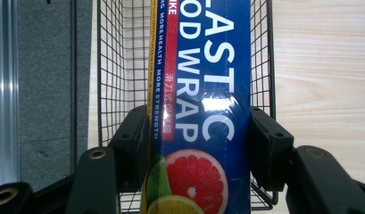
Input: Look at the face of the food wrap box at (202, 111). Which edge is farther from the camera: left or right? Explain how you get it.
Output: Normal (right, down, forward): [0.12, -0.12, -0.98]
Result: the right edge
